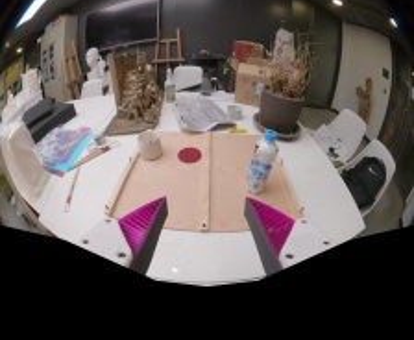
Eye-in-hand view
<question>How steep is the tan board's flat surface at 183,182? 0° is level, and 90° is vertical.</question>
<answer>0°.</answer>
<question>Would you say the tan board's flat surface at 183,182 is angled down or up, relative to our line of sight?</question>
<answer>Up.</answer>
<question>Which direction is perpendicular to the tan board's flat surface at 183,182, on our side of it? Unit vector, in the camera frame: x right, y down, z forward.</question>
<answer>(0.03, -0.71, -0.71)</answer>
